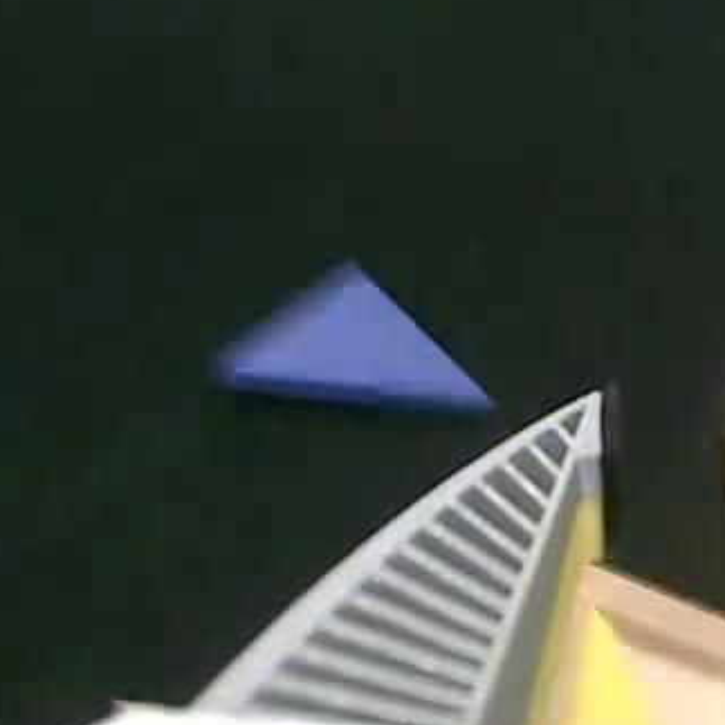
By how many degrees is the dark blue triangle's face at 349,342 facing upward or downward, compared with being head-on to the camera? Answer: Up by 43 deg
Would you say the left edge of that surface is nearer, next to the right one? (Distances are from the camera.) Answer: Yes
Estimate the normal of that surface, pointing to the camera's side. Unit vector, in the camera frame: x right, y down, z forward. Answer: x=0.22, y=-0.65, z=-0.73
